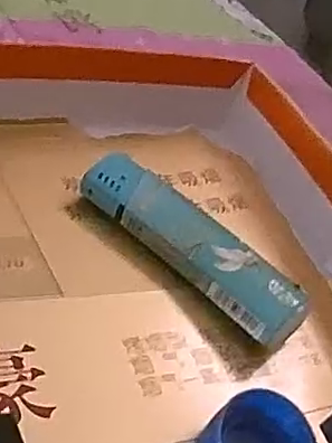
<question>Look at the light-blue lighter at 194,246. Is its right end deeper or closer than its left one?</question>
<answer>closer</answer>
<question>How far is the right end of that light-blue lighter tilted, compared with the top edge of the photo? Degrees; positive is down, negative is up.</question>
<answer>39</answer>
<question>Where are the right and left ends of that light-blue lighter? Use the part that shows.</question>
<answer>294,331 and 91,164</answer>
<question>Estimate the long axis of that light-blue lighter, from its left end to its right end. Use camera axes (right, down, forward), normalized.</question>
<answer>(0.75, 0.58, -0.33)</answer>
